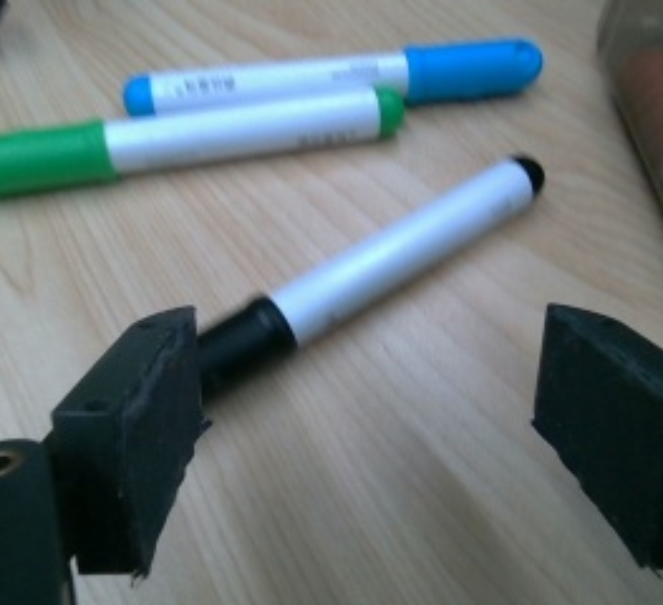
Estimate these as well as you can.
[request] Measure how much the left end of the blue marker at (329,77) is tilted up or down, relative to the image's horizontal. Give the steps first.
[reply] Ends: left (122,92); right (543,63)
Result: 4 degrees down
